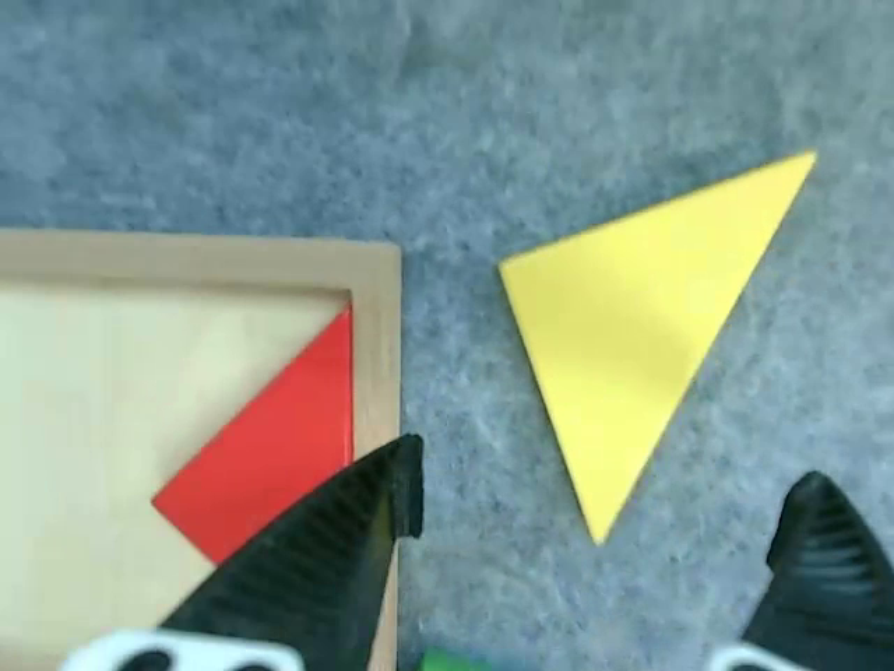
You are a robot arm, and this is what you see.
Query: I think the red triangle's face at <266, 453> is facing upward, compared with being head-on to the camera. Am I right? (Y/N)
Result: N
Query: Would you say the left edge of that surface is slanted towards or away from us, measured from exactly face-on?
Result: away from us
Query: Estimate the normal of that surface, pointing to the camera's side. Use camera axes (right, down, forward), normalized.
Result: [-0.08, 0.14, -0.99]
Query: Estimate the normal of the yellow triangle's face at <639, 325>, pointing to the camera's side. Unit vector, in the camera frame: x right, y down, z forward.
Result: [-0.11, 0.15, -0.98]
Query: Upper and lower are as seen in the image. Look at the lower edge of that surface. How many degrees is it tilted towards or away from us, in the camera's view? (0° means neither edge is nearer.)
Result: 8 deg away from us
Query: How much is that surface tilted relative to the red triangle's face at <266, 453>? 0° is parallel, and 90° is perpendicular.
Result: 2 deg
